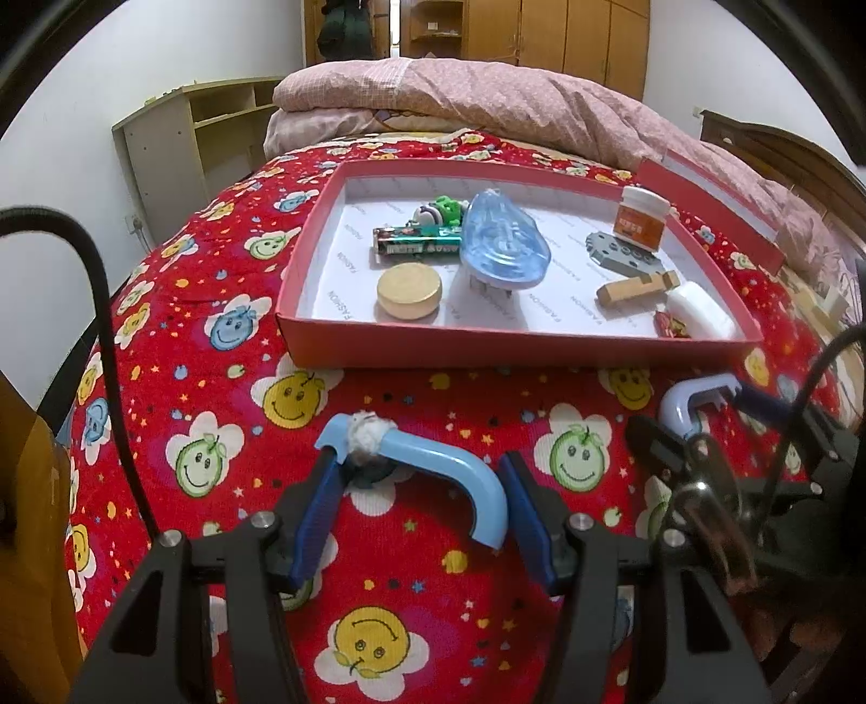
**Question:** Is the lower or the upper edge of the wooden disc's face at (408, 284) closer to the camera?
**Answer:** The lower edge.

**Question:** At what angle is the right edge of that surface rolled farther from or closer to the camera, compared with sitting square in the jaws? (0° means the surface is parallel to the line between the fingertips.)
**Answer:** Closer to the camera by 4°.

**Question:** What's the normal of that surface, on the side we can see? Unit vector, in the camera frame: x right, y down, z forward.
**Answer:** x=-0.02, y=-0.59, z=-0.81

